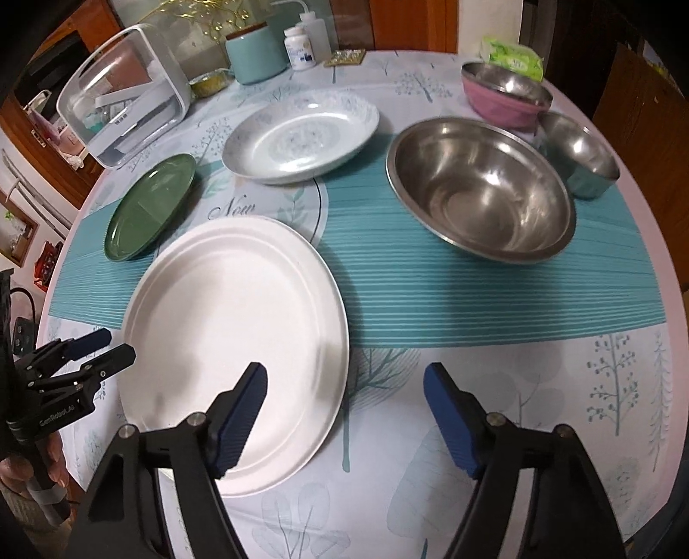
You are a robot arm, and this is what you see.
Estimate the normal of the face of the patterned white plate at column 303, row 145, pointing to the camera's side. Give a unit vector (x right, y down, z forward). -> (-0.19, -0.39, -0.90)
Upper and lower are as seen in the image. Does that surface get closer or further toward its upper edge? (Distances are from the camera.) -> further
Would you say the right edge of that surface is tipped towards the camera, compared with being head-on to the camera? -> yes
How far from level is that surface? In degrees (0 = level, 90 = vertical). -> 3 degrees
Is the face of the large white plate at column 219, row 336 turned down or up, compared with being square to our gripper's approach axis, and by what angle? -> 36 degrees up
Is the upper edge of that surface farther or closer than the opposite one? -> farther
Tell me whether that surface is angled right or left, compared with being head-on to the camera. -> left
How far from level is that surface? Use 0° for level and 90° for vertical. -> 1 degree
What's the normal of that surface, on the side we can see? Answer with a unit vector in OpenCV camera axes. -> (-0.16, -0.42, -0.89)
